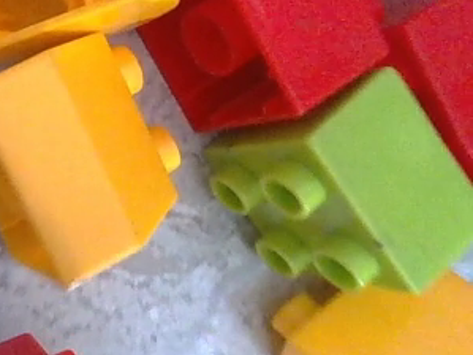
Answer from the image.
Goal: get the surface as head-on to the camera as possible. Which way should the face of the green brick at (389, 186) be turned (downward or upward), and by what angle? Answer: Turn it upward by 1°.
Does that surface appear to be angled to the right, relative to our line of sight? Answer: Yep.
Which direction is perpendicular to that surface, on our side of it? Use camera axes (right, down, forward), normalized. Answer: x=0.52, y=0.00, z=-0.86
